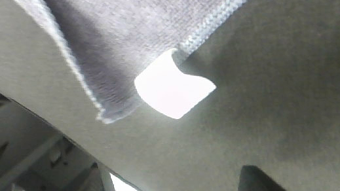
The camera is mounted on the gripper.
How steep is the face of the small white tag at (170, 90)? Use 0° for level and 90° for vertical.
14 degrees
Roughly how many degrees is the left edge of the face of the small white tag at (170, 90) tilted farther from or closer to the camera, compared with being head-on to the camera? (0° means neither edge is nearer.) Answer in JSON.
{"direction": "farther", "degrees": 12}
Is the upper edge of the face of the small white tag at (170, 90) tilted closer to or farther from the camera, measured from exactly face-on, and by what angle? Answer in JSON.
{"direction": "closer", "degrees": 36}
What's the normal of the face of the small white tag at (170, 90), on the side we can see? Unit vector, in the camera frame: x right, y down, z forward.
x=-0.17, y=0.59, z=-0.79
